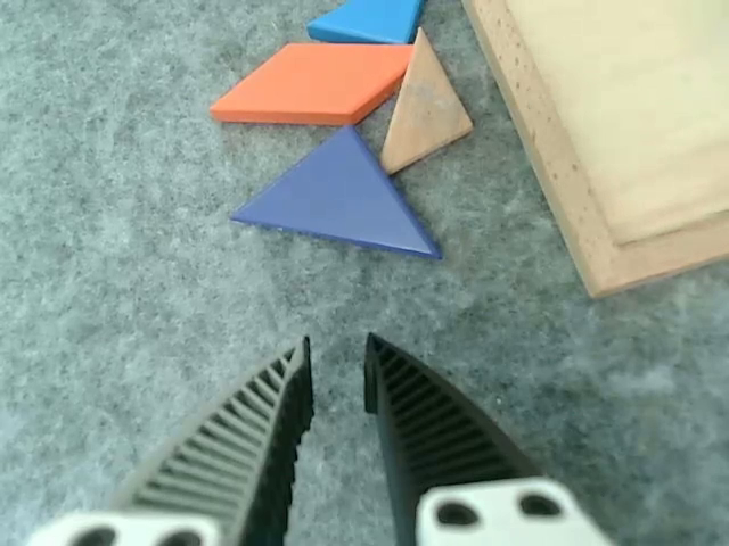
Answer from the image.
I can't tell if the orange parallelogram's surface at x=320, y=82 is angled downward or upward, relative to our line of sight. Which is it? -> Upward
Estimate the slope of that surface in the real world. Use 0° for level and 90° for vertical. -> 1 deg
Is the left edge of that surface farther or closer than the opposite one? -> Farther
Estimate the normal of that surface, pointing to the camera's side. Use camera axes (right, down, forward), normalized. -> [-0.15, -0.23, -0.96]
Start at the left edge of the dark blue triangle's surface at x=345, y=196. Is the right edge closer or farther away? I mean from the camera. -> Closer
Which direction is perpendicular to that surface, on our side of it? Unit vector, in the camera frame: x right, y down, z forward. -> [-0.22, -0.02, -0.98]
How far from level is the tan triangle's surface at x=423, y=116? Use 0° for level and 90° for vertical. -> 17 deg
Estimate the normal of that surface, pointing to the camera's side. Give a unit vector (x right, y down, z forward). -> [-0.03, 0.02, -1.00]
